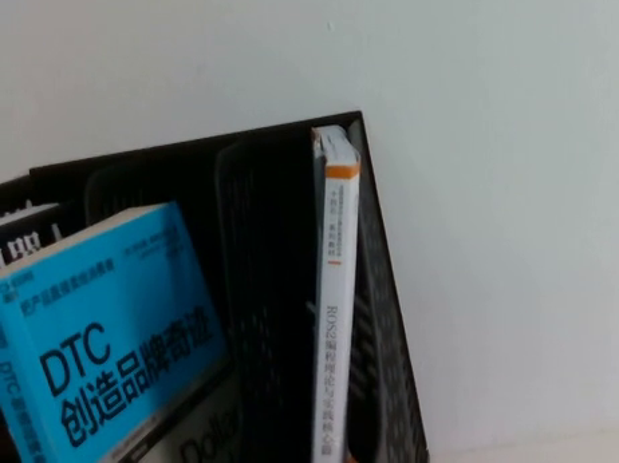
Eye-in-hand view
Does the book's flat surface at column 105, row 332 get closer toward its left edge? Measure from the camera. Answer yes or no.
Yes
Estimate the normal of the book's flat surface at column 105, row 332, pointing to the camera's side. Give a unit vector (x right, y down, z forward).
[0.89, -0.22, -0.39]
